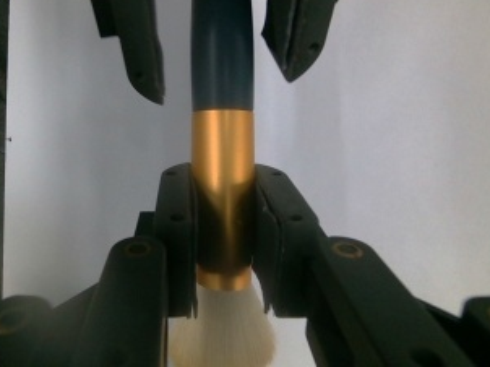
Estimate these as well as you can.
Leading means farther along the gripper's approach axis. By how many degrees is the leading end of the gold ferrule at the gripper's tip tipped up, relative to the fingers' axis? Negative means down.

75

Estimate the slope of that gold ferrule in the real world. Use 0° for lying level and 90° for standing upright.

4 deg

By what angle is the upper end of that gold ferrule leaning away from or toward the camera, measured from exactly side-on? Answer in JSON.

{"direction": "toward", "degrees": 7}

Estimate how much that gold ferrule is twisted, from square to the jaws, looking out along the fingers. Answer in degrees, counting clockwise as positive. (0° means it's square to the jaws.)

0

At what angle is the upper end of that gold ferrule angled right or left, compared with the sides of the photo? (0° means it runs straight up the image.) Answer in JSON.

{"direction": "right", "degrees": 1}

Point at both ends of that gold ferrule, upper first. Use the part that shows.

(226, 109) and (224, 289)

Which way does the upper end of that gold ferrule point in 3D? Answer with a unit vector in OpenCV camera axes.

[0.02, -1.00, -0.08]

